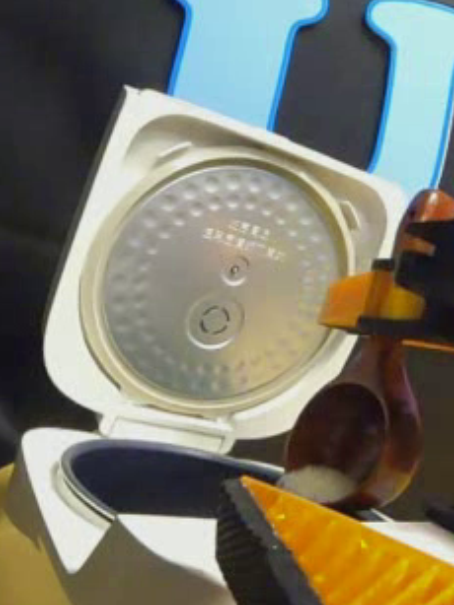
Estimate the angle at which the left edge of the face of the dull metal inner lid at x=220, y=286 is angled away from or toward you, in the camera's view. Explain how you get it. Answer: Normal (right, down, forward): x=0.33, y=0.29, z=-0.90
Result: toward by 19°
